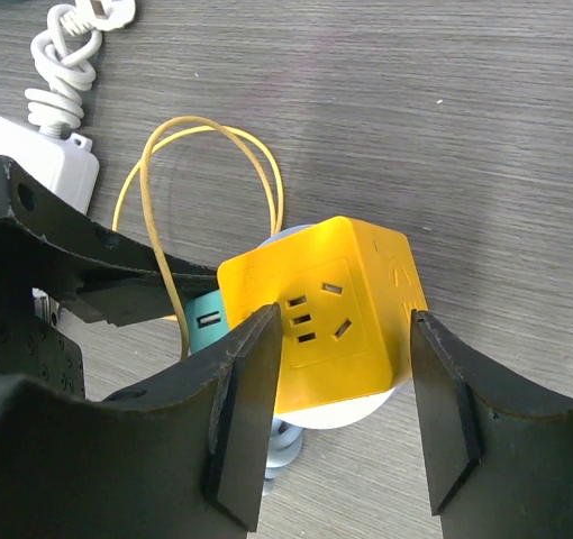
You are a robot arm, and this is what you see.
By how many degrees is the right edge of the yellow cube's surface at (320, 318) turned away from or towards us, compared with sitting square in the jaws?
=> 22° towards.
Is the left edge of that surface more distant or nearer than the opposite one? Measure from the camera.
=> More distant.
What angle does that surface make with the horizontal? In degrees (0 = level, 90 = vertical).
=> 3°.
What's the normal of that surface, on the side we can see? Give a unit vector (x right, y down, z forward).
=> x=-0.51, y=-0.01, z=-0.86
